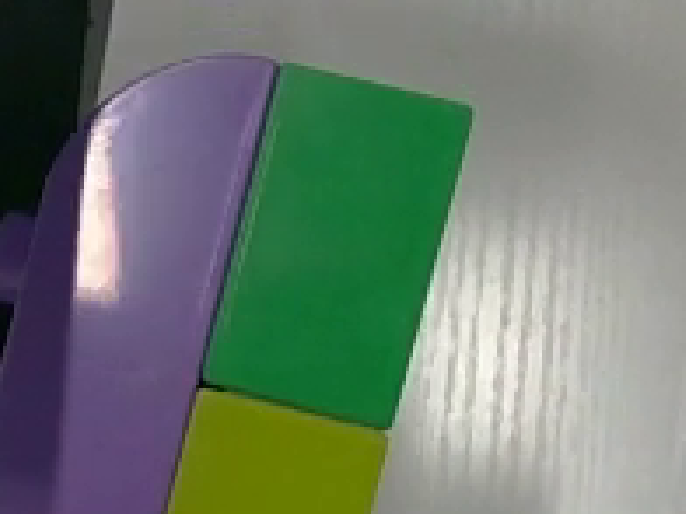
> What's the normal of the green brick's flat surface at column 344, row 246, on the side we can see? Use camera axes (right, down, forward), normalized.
x=0.10, y=-0.10, z=-0.99
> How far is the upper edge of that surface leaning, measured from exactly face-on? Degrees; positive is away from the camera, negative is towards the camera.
6
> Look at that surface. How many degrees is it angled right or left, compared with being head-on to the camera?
Right by 6°.
